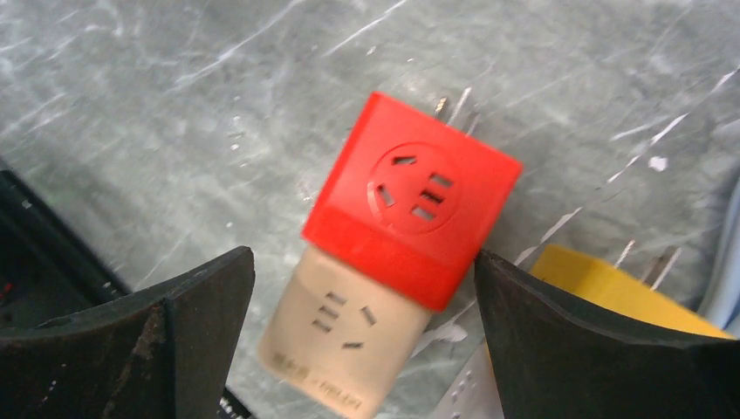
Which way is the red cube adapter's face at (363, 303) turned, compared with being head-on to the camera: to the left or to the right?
to the left

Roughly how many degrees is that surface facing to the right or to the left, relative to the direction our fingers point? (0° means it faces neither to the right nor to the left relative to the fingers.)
to the left by 13°

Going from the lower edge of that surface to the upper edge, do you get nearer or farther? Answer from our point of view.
nearer

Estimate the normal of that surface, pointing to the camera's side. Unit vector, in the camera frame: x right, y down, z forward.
[-0.20, 0.12, -0.97]

